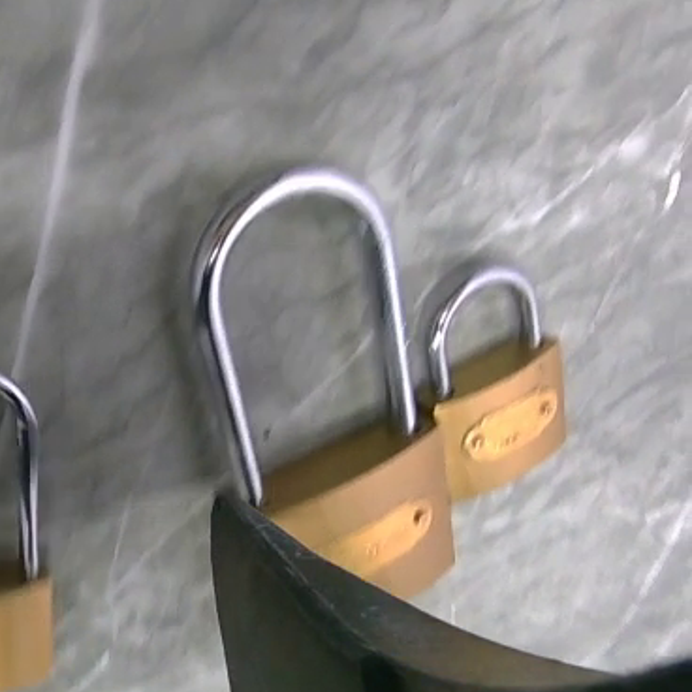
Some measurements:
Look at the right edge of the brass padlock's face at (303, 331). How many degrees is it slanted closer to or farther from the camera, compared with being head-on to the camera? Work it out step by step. Normal (right, down, forward): (0.57, 0.30, -0.76)
Result: 34° farther
